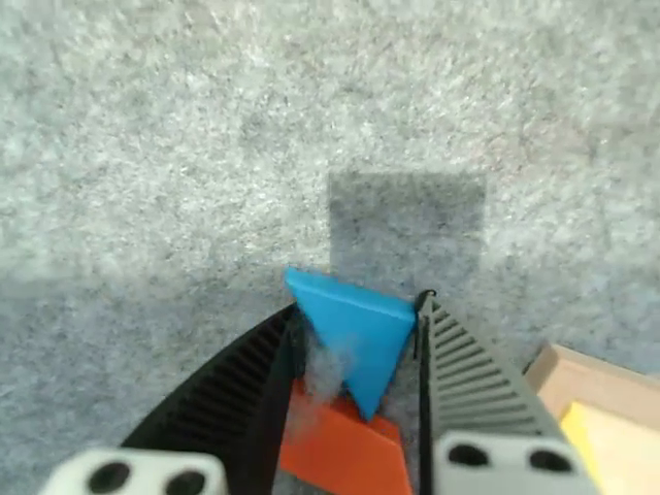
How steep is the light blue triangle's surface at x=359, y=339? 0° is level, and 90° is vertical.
7°
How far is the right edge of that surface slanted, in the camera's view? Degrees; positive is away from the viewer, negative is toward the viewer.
-5
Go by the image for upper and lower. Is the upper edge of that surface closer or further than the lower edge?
closer
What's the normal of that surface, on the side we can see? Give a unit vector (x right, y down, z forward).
x=-0.13, y=0.35, z=-0.93
